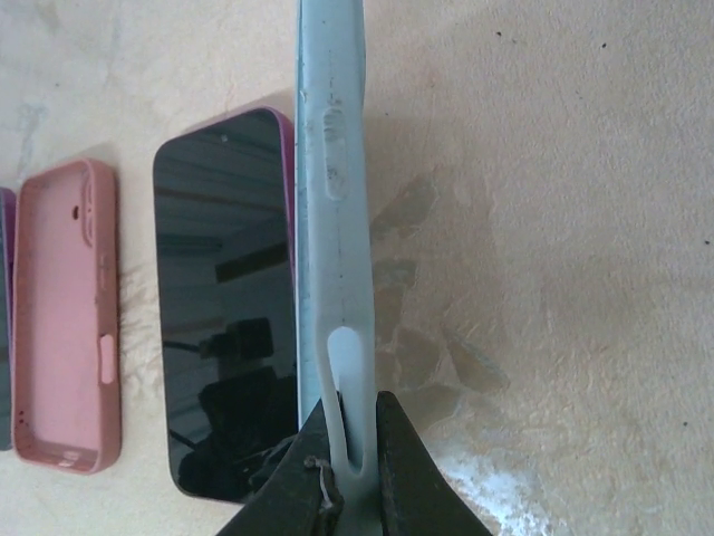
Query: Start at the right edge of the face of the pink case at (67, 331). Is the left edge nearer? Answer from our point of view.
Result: no
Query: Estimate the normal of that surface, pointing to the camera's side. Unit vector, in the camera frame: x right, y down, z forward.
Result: x=-0.42, y=-0.04, z=-0.90
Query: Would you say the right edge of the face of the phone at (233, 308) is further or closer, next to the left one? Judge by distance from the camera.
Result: closer
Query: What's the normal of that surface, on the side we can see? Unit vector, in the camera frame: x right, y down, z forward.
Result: x=-0.45, y=-0.02, z=-0.89
